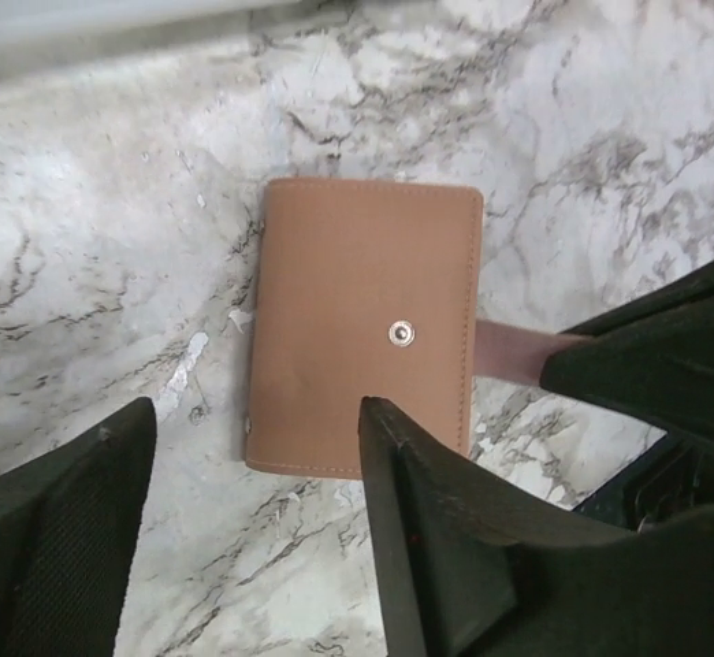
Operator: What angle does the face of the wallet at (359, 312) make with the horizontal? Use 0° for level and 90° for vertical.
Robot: 40°
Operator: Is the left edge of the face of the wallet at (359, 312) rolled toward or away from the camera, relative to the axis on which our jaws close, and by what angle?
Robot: Away by 6°
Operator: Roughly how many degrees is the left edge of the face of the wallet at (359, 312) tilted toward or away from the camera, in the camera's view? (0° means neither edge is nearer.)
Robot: Toward by 2°
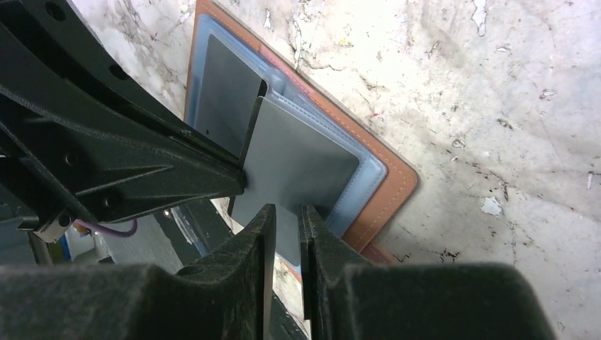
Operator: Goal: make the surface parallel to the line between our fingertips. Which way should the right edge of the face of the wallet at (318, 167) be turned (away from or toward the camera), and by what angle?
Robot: Turn it away from the camera by 33°
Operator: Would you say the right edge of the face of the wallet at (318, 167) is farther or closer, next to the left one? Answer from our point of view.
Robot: Closer
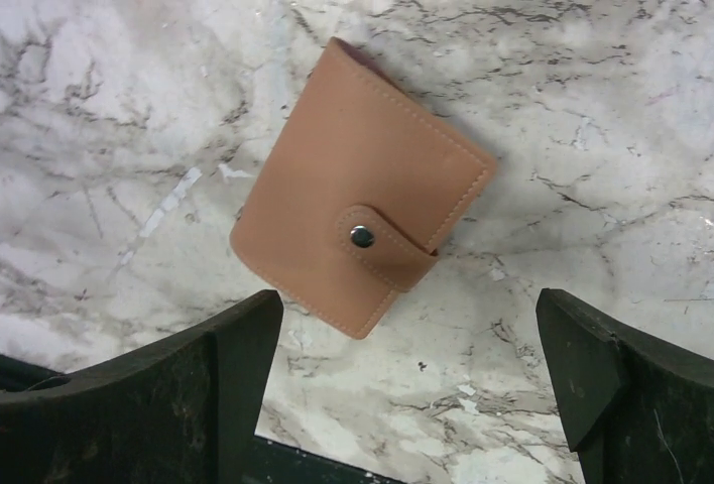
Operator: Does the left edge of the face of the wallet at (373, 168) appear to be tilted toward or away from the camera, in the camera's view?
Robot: Away
